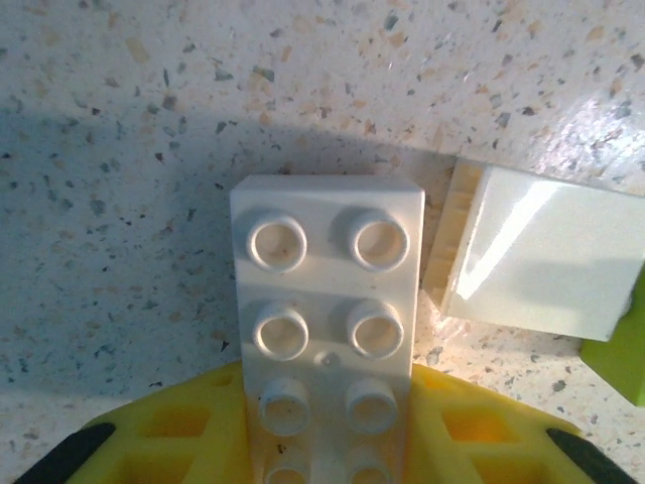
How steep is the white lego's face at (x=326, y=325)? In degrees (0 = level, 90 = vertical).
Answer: 3 degrees
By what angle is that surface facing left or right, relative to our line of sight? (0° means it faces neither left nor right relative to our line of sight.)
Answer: 1 degree right
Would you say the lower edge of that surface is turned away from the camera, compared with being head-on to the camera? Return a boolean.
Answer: true
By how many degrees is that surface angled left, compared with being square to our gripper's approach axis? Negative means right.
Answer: -2
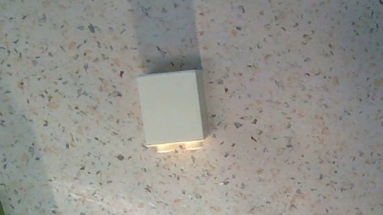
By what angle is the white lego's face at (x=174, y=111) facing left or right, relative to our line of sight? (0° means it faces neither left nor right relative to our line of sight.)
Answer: 16 degrees left
